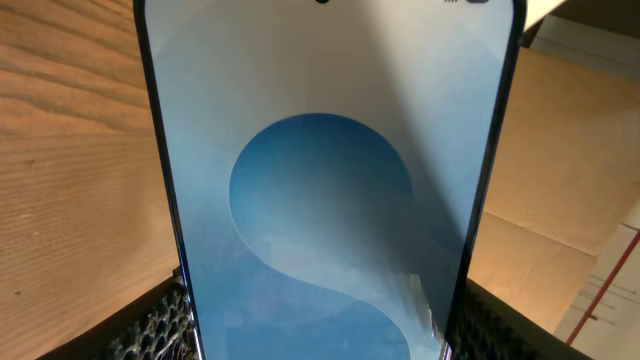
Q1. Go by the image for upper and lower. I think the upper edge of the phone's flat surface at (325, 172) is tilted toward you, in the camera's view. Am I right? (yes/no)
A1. yes

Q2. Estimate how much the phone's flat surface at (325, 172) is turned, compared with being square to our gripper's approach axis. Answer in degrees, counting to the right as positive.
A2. -3

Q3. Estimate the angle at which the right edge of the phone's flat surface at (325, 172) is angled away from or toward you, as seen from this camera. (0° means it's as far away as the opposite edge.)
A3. toward me by 2 degrees

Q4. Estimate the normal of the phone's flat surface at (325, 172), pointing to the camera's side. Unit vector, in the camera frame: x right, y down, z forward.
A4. x=-0.05, y=0.34, z=-0.94

